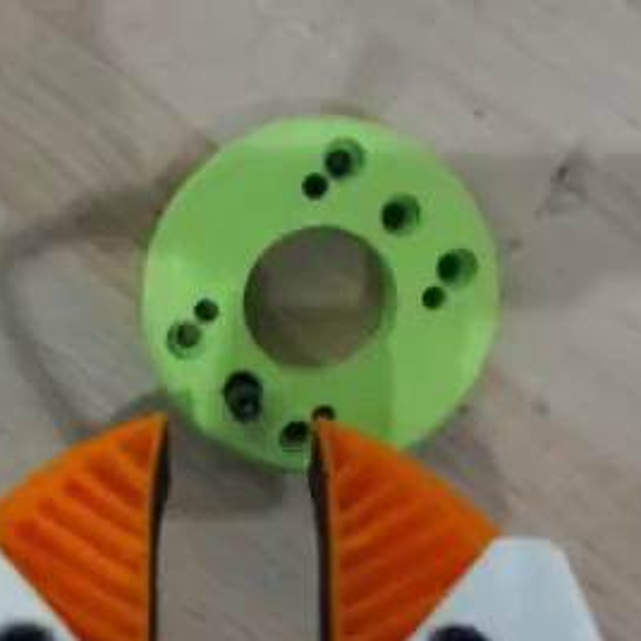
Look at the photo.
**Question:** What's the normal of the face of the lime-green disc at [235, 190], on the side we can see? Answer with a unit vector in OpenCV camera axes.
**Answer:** [0.06, 0.13, -0.99]

